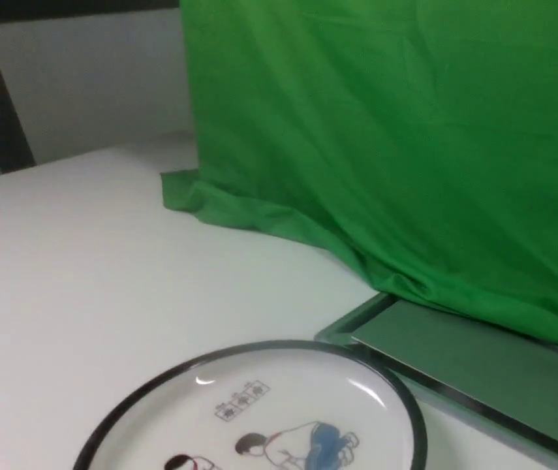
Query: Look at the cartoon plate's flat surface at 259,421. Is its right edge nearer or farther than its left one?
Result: Nearer.
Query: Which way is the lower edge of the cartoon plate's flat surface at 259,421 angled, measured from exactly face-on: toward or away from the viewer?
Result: Toward.
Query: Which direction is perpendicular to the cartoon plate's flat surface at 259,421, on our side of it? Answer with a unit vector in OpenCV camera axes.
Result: x=-0.11, y=-0.88, z=-0.46
